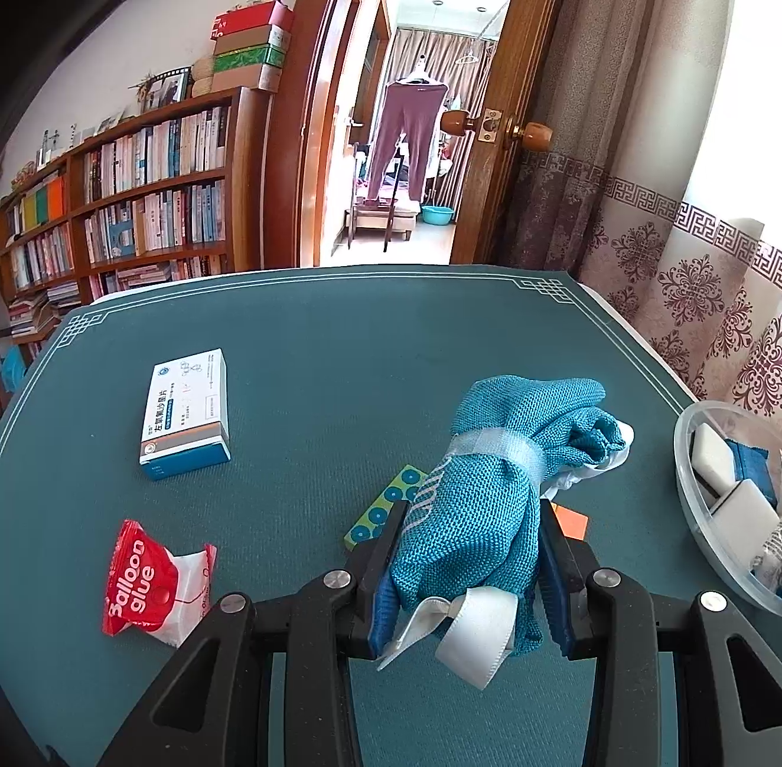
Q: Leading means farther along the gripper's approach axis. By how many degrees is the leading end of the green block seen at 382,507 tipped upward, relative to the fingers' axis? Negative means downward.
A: 24
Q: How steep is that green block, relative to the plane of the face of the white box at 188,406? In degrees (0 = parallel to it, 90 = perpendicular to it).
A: 1°
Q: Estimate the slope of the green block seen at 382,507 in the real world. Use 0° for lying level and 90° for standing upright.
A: 0°
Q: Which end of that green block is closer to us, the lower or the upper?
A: lower
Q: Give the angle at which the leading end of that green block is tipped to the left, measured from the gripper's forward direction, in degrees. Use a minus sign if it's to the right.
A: -30
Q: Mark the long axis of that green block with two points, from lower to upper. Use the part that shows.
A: 347,548 and 418,466
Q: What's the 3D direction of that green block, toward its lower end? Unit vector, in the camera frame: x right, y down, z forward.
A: (-0.61, 0.50, -0.62)
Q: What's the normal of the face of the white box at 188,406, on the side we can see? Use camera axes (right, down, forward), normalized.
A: (0.07, -0.75, -0.66)
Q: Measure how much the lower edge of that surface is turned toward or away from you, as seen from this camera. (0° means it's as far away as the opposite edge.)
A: toward by 48°
